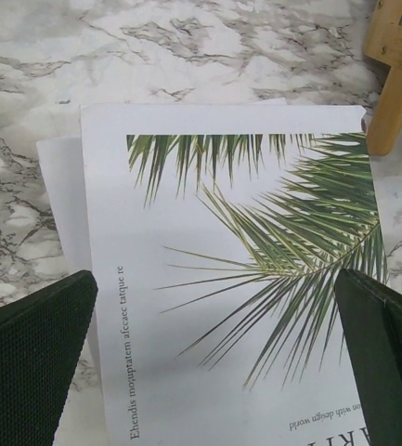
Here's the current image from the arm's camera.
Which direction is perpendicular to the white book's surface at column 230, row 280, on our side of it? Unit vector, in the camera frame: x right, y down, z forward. [0.22, -0.19, -0.96]
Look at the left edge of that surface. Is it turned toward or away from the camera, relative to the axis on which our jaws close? toward
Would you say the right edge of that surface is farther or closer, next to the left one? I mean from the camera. farther
